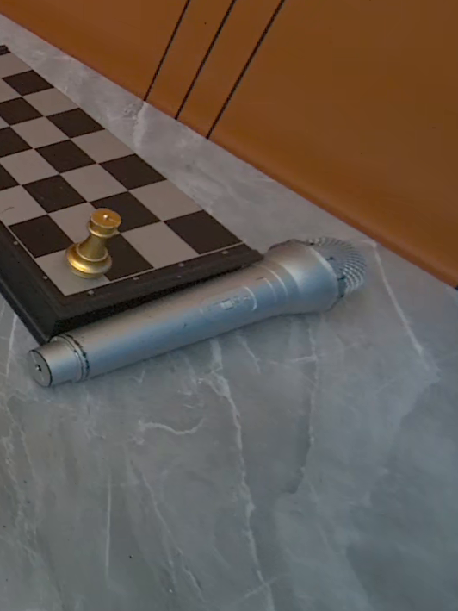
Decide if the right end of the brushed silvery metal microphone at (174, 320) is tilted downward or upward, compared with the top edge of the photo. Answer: up
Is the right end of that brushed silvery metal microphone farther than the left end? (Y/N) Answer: Y
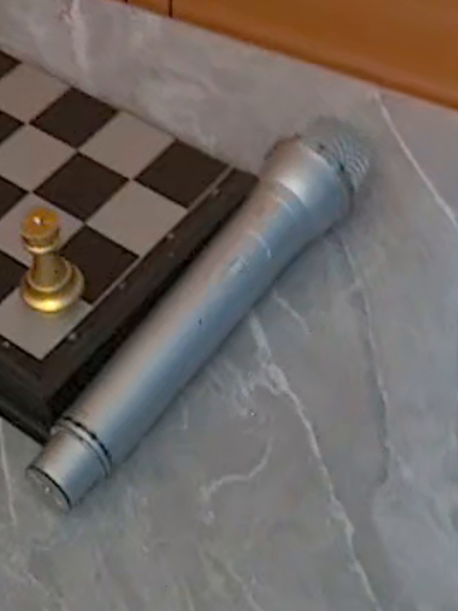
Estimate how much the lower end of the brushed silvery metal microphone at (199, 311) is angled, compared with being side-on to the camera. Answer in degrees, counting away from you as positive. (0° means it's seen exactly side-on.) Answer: -29
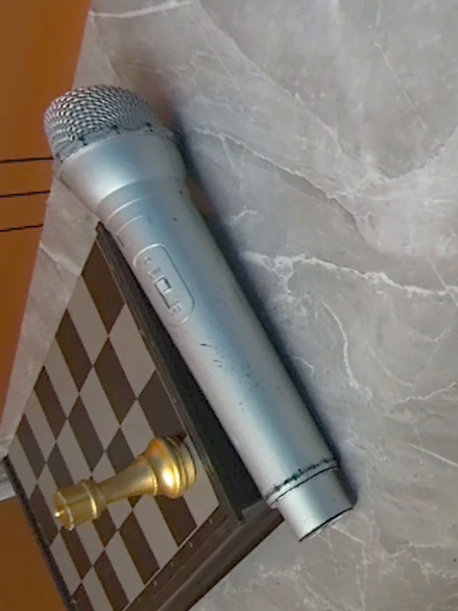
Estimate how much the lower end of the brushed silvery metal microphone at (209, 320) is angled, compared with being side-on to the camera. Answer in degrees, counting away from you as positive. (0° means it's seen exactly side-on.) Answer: -20
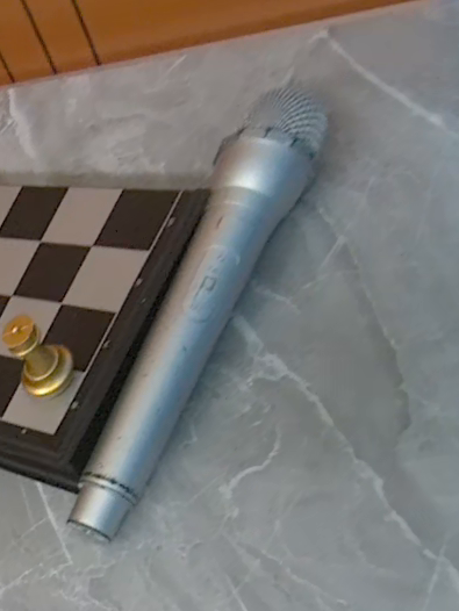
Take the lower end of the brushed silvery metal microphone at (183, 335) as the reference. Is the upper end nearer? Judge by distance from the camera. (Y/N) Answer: N
